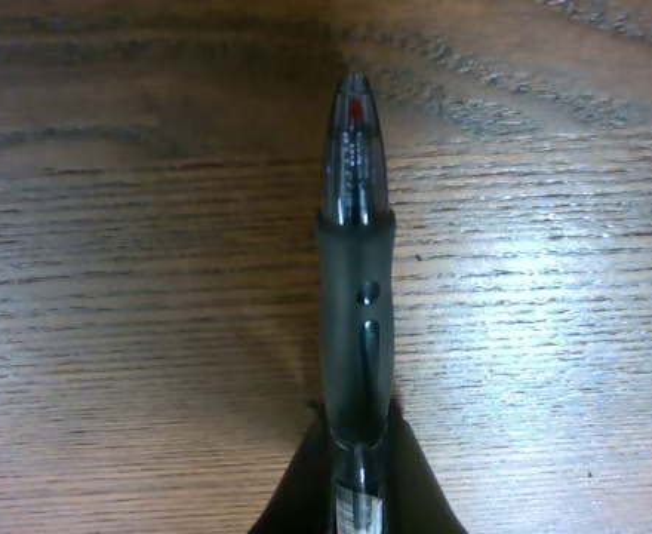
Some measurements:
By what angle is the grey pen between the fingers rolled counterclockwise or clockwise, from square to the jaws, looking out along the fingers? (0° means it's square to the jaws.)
Counterclockwise by 1°.
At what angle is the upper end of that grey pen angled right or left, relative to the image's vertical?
Left by 1°.
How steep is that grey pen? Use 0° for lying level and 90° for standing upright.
8°.
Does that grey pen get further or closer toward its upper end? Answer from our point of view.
Closer.
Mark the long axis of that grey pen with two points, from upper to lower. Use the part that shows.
(354, 74) and (359, 533)
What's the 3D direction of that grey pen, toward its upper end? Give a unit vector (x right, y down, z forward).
(-0.04, -0.92, -0.38)
